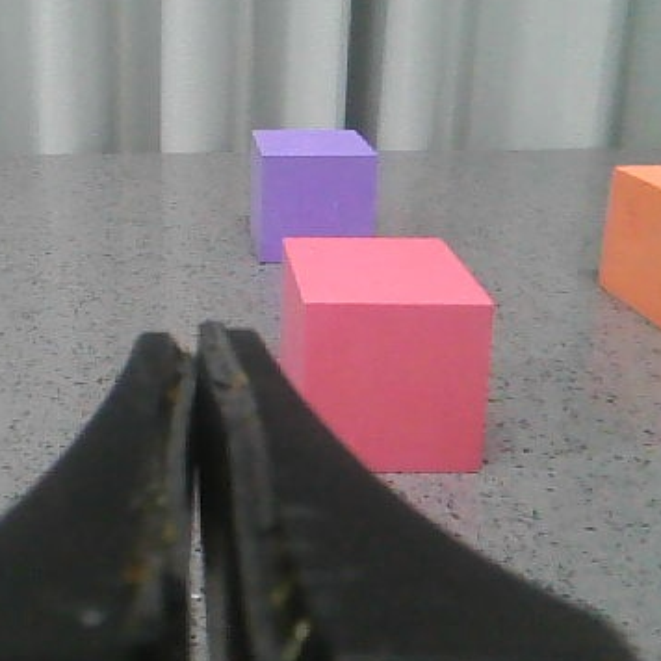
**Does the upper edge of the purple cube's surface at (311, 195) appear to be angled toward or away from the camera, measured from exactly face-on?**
toward

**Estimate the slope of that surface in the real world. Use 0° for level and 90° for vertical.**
88°

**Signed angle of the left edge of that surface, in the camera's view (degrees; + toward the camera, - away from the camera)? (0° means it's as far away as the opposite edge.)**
7

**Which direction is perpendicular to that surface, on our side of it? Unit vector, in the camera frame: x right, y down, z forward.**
(0.13, 0.45, -0.88)

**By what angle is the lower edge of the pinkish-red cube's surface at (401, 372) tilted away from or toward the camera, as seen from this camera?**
29° away

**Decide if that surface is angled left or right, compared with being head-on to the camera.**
right

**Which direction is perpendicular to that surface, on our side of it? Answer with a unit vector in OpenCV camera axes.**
(0.13, 0.44, -0.89)

